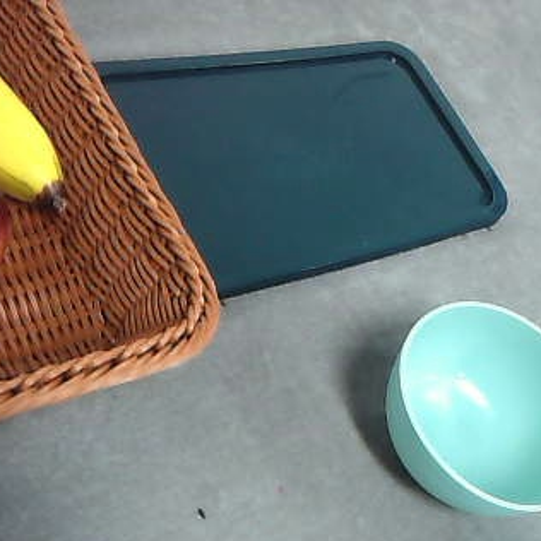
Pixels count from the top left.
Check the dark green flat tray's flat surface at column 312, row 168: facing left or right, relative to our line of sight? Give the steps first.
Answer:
Normal (right, down, forward): (0.32, -0.57, -0.75)
Result: Right.
